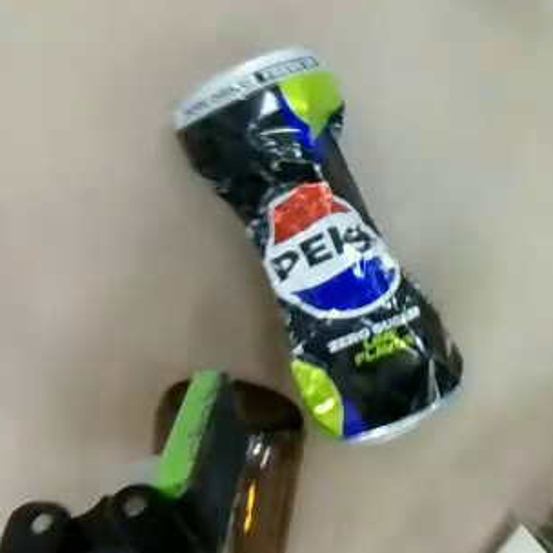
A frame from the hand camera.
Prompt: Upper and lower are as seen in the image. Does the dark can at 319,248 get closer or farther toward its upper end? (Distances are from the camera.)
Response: closer

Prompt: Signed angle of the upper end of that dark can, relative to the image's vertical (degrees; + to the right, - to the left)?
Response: -23

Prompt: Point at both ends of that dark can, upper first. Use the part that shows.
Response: 243,64 and 400,430

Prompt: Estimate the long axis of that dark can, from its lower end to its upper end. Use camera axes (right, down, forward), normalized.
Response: x=-0.40, y=-0.90, z=-0.16

